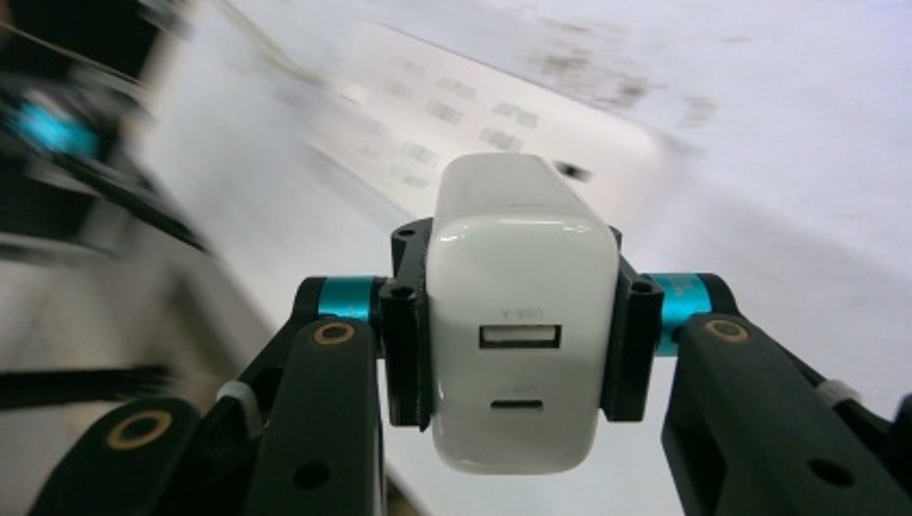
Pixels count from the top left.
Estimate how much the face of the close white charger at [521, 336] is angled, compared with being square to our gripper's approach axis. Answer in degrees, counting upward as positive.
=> -2
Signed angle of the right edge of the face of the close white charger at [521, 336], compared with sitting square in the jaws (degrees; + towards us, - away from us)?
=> 1
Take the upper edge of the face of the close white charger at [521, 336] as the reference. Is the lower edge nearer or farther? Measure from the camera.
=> farther
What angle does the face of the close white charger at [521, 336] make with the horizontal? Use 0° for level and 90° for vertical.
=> 42°
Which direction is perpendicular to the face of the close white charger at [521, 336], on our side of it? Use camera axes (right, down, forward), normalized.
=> (-0.02, 0.33, -0.94)
